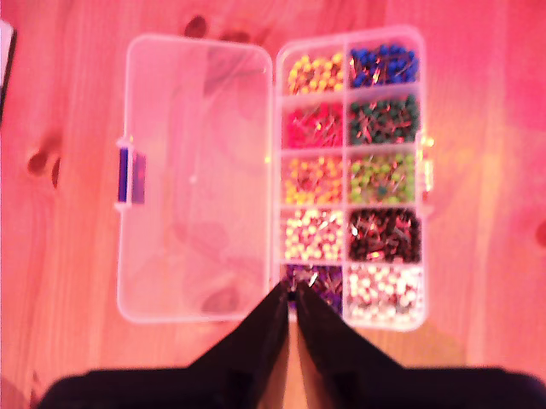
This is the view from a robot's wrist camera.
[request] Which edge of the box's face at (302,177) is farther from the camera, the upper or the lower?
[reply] Upper
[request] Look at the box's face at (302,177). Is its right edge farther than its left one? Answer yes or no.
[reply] No
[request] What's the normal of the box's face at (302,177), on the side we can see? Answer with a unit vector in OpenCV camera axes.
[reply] (-0.40, -0.08, -0.92)
